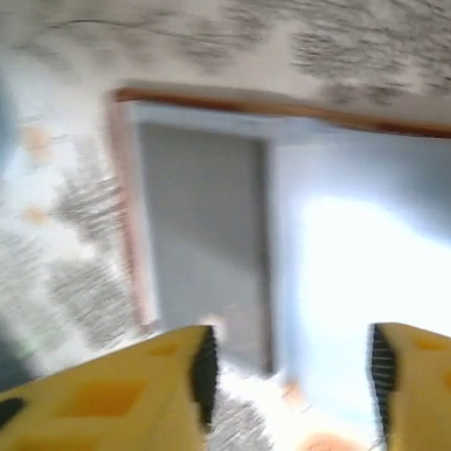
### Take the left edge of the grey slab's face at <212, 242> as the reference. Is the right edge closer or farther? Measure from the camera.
closer

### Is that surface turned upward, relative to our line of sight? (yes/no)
no

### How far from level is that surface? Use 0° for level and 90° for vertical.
2°

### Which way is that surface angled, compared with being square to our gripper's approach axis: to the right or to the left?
to the left

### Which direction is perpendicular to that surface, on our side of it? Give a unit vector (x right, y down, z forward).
x=-0.62, y=0.37, z=-0.69

